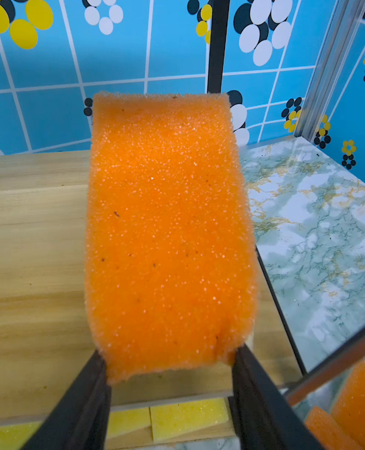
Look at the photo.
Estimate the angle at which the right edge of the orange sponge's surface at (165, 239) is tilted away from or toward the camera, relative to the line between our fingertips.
5° away from the camera
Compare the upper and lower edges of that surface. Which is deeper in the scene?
the upper edge
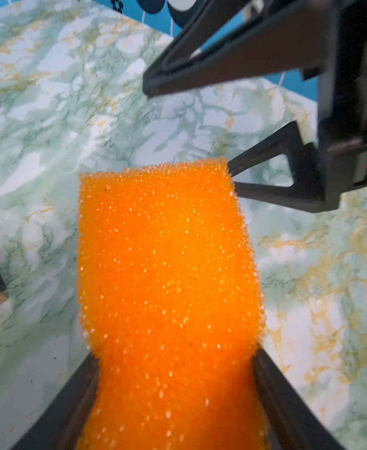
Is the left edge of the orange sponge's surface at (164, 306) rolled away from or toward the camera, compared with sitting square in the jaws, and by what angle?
2° toward the camera
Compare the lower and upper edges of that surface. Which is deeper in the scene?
the upper edge
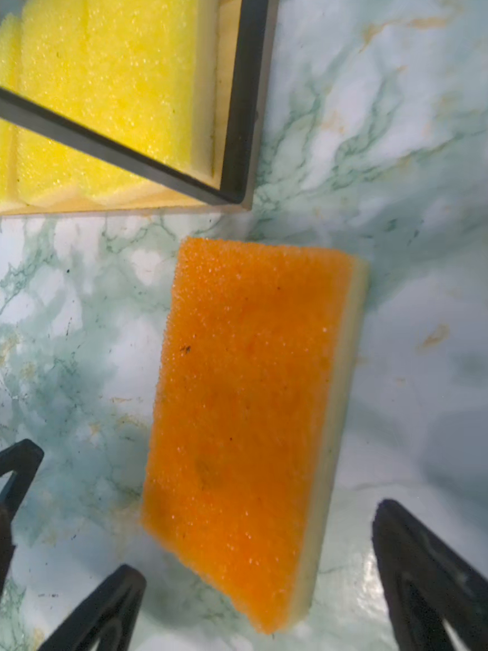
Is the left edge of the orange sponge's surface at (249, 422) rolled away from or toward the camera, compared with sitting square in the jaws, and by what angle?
42° away from the camera
